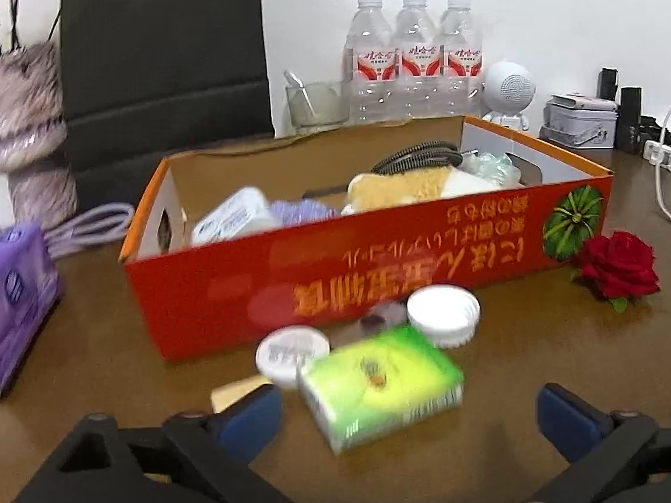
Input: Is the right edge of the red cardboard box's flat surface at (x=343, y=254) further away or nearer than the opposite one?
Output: Further away
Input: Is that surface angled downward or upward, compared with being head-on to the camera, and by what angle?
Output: Down by 30 deg
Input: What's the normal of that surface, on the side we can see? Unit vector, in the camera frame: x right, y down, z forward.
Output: [0.26, 0.47, -0.84]
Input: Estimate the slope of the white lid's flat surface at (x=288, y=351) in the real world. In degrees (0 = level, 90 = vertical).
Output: 3 deg
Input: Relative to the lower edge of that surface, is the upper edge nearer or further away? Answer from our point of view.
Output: Further away
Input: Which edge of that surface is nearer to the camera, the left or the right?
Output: Right
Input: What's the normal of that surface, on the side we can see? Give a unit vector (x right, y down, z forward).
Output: [-0.08, -0.86, -0.50]
